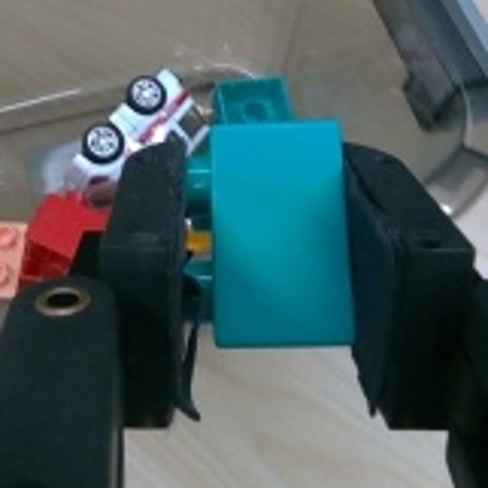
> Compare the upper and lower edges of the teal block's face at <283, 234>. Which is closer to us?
Lower.
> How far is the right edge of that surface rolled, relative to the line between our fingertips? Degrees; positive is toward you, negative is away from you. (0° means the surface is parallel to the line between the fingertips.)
3
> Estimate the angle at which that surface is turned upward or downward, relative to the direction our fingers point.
36° up.
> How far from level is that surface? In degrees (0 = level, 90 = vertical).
11°.
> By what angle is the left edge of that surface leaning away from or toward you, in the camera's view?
5° toward.
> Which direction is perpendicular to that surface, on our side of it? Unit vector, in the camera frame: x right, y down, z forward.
x=0.02, y=-0.17, z=-0.99
